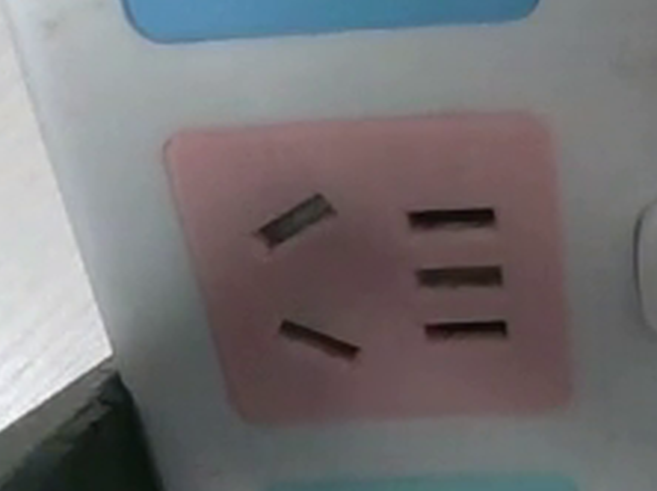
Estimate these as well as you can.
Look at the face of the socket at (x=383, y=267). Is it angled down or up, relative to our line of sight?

Down.

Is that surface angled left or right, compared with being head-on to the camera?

Left.

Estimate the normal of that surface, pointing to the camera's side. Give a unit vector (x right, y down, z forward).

[-0.18, 0.54, -0.83]

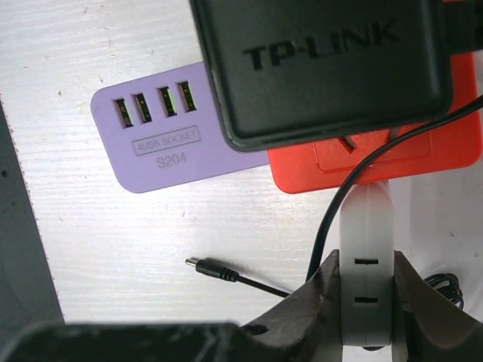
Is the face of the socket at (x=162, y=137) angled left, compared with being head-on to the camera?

Yep.

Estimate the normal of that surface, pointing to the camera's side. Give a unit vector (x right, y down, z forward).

[-0.39, 0.20, -0.90]

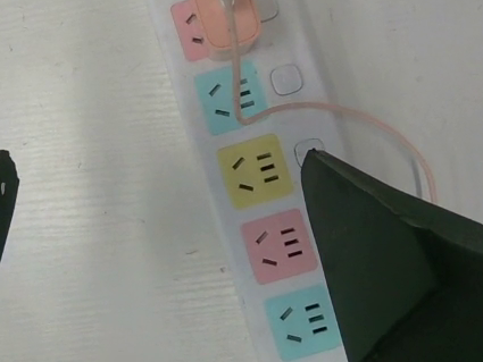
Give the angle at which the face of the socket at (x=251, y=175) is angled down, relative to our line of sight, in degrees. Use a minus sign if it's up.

6

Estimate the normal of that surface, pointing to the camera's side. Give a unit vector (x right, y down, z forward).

[0.07, 0.11, -0.99]

